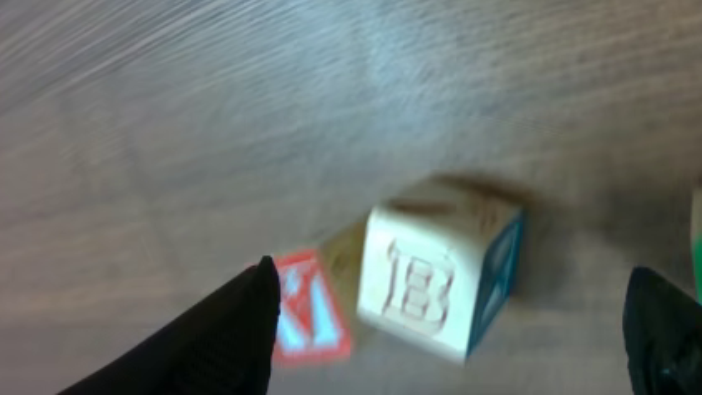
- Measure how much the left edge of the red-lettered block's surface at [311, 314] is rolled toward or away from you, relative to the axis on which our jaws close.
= away from me by 26 degrees
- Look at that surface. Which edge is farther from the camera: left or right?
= the left edge
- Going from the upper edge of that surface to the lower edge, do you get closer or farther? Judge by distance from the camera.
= farther
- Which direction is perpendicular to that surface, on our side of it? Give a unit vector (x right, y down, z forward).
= x=-0.60, y=0.31, z=-0.74
